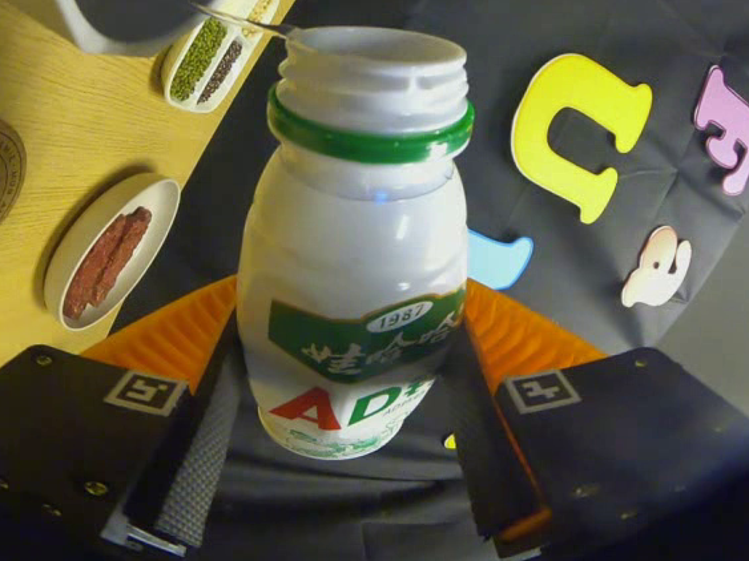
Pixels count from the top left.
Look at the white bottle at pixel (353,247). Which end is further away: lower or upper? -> lower
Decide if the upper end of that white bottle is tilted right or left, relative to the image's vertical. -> right
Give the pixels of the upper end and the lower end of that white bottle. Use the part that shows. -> (384,28) and (317,458)
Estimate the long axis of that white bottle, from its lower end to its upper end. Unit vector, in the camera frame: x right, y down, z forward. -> (0.13, -0.84, -0.53)
